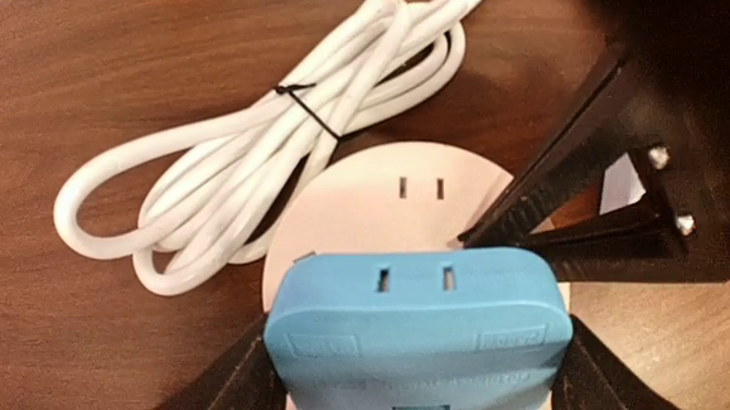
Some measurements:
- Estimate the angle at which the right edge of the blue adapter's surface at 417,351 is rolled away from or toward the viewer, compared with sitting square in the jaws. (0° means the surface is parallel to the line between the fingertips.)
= 2° away
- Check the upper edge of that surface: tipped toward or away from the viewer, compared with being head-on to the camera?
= Toward
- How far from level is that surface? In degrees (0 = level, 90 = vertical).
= 37°
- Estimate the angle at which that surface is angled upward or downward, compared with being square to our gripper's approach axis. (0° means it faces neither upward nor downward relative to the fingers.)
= 9° up
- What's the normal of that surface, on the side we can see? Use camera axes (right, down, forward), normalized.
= (-0.08, 0.45, -0.89)
